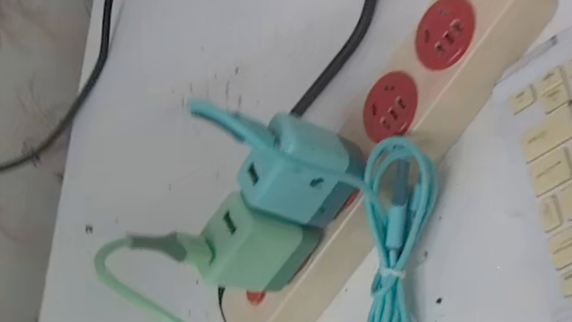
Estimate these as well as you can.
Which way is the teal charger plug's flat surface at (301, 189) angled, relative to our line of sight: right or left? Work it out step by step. Normal (right, down, forward): (0.22, 0.62, -0.76)
Result: Right
